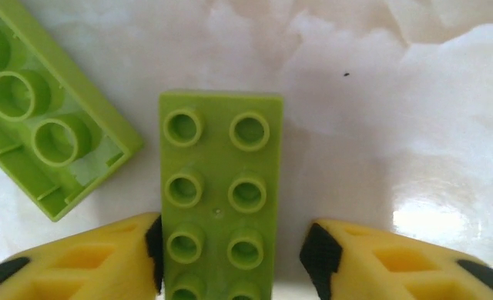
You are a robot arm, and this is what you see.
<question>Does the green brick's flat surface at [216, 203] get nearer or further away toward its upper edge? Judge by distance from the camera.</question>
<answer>nearer</answer>
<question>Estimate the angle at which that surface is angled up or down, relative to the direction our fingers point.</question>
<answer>up by 14°</answer>
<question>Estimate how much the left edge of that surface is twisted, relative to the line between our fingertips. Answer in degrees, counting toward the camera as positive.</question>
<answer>-4</answer>
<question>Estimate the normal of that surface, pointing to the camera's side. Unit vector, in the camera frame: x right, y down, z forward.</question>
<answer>x=-0.06, y=0.31, z=-0.95</answer>
